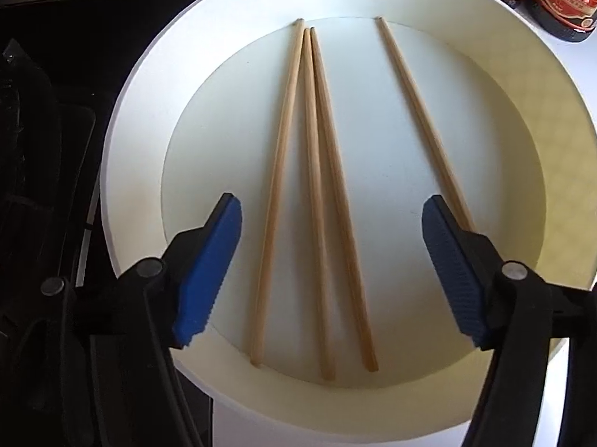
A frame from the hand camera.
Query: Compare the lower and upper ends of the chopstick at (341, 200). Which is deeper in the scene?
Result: the upper end
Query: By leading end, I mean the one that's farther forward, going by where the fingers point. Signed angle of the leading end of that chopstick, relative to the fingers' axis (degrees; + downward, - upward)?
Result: -48
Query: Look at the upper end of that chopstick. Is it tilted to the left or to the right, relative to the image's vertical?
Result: to the left
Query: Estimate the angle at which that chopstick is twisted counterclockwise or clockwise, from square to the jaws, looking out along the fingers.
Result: 12° counterclockwise
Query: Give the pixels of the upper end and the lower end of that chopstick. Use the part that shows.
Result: (312, 27) and (371, 371)
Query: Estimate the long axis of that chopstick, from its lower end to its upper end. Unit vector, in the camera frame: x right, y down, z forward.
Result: x=-0.13, y=-0.98, z=0.16
